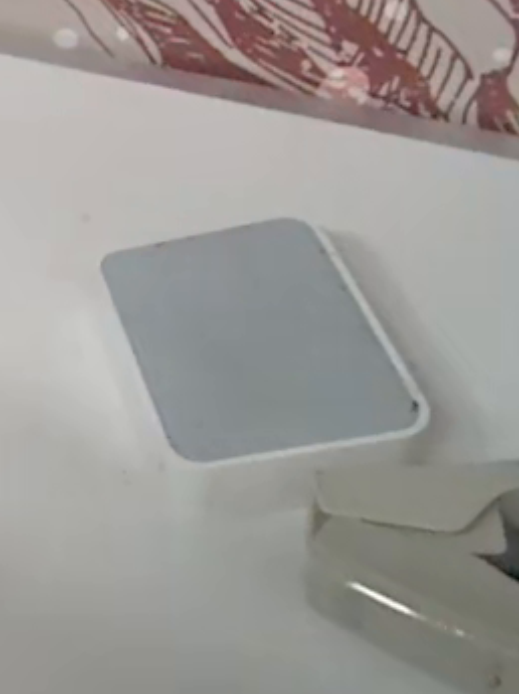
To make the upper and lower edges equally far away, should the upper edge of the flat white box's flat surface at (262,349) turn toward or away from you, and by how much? Turn it 49° toward me.
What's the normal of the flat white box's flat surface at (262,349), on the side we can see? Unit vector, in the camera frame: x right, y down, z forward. x=0.02, y=-0.75, z=-0.66
